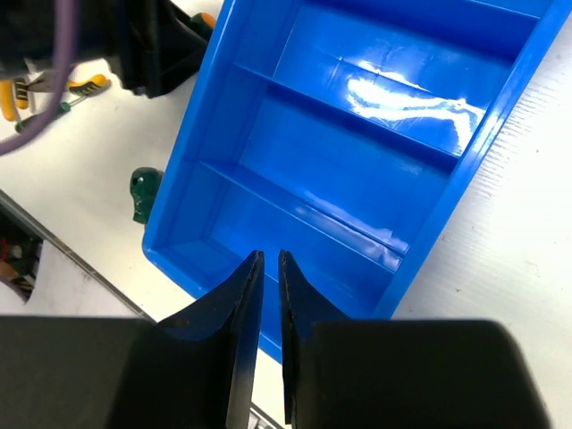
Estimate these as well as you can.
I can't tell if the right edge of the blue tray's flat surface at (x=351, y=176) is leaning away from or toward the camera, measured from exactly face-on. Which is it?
toward
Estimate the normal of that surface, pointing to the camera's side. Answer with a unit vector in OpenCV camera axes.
[-0.43, 0.06, -0.90]
